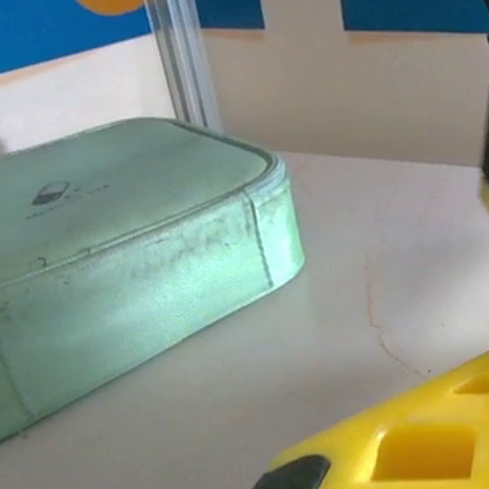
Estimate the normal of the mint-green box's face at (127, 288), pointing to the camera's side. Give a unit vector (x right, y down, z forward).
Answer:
[0.53, 0.26, -0.81]
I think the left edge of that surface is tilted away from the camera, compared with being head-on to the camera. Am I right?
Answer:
nope
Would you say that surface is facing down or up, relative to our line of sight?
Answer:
down
